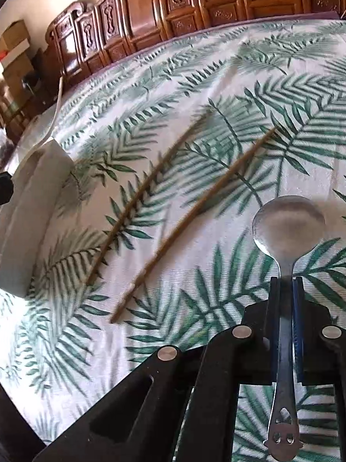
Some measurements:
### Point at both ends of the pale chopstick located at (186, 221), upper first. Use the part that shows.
(275, 129) and (110, 322)

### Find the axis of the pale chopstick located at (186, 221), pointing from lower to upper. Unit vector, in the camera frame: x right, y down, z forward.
[0.66, -0.75, 0.01]

